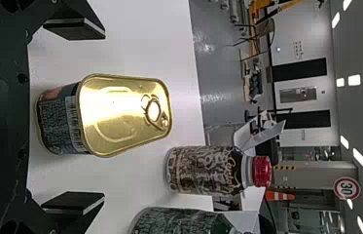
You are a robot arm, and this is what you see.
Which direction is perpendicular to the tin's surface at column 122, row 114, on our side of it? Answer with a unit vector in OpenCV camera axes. x=0.86, y=-0.09, z=-0.50
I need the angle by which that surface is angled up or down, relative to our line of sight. 8° up
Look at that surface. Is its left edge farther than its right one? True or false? False
